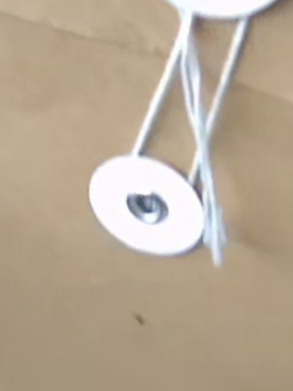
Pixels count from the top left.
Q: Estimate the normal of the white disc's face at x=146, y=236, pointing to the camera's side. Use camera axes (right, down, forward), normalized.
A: x=-0.31, y=0.70, z=-0.64
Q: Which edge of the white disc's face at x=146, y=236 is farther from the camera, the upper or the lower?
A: The lower edge
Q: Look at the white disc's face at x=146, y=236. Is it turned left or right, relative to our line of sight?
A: Left
